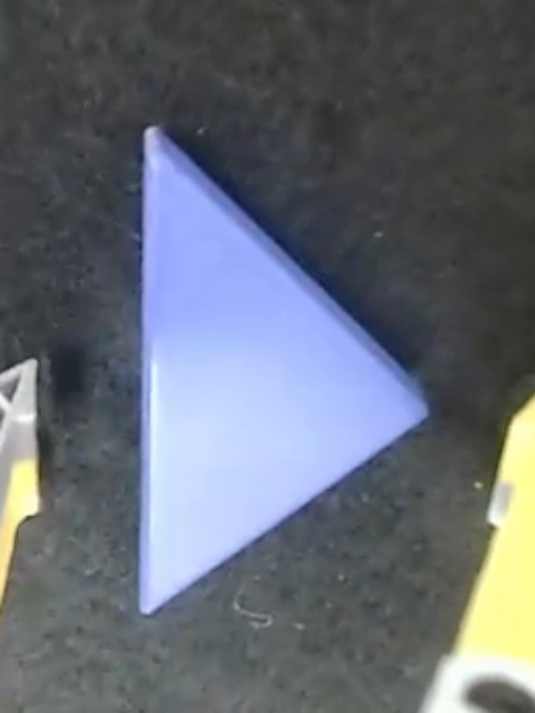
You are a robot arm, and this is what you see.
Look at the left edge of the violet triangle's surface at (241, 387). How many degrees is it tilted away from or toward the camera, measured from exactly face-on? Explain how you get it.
Normal (right, down, forward): [0.12, 0.47, -0.88]
Result: 6° toward.

